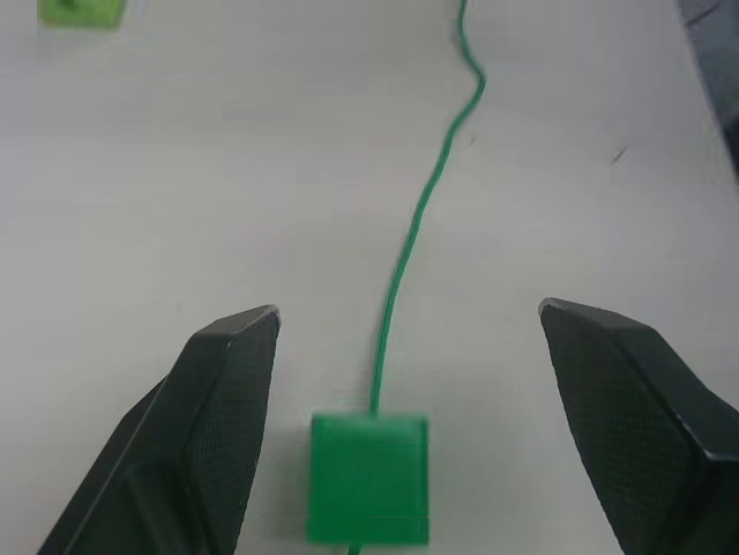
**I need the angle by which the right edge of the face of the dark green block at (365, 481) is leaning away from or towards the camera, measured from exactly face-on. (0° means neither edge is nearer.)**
Away by 3°

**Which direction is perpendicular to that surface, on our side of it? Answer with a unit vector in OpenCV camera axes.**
[0.06, -0.30, -0.95]

